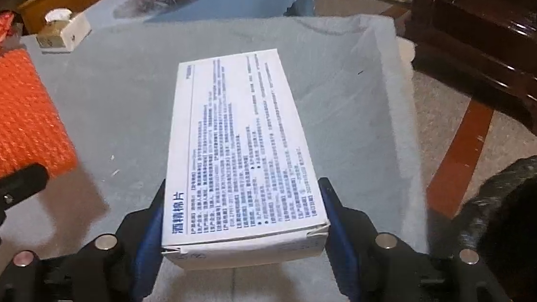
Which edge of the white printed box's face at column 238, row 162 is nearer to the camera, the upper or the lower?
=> lower
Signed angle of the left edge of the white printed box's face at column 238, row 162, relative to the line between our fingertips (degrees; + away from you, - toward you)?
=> 6
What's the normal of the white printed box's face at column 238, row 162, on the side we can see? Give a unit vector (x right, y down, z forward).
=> [-0.05, -0.58, -0.82]
